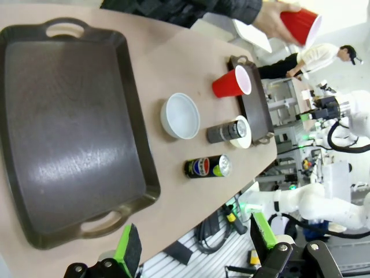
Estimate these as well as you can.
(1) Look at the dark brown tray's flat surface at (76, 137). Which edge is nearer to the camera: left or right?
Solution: Left.
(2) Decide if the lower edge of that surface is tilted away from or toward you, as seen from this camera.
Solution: Toward.
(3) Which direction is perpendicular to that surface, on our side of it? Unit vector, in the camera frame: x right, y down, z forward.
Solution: (0.72, -0.17, -0.67)
